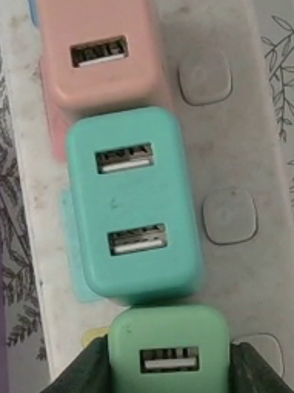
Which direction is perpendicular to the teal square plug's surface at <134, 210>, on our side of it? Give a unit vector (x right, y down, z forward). x=-0.13, y=-0.18, z=-0.98
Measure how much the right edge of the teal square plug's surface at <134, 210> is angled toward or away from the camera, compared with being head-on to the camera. 9 degrees toward
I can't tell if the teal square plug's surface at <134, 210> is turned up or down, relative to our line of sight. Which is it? up
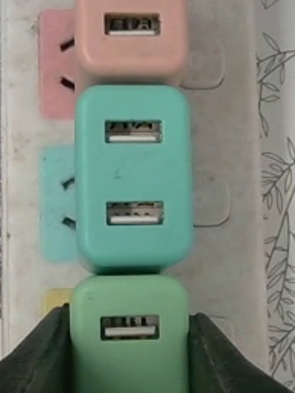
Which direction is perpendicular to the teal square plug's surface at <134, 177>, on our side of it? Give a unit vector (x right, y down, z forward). x=0.08, y=-0.18, z=-0.98
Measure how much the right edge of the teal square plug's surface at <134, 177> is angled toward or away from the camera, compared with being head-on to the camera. 4 degrees away
